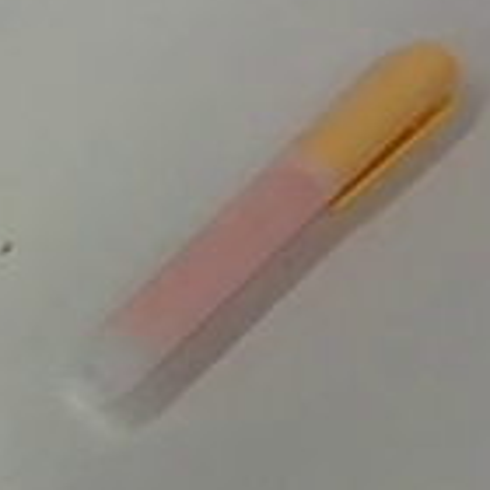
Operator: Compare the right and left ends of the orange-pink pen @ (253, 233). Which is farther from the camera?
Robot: right
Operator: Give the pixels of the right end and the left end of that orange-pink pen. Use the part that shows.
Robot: (449, 55) and (78, 392)
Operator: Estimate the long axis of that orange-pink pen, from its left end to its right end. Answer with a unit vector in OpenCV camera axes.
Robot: (0.68, -0.69, 0.24)
